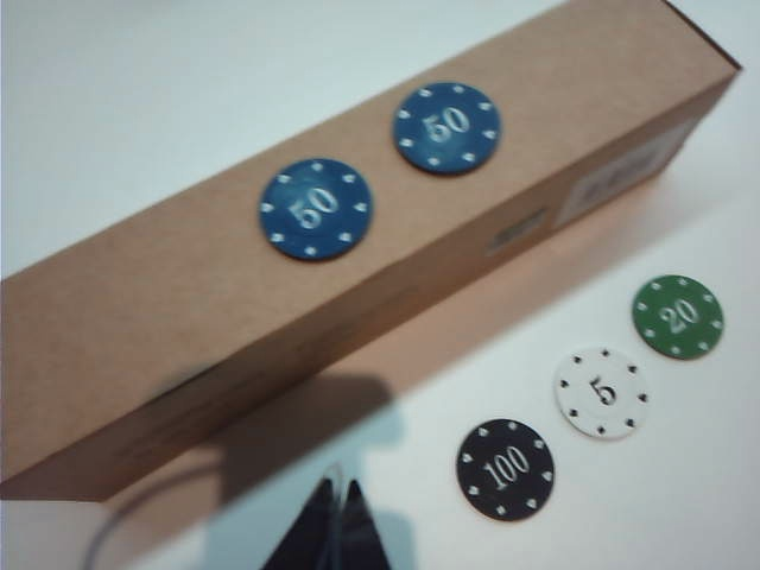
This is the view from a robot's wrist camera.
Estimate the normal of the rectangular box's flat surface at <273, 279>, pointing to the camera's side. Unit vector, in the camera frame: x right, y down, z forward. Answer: (-0.03, -0.35, -0.94)
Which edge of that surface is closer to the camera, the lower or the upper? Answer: Lower.
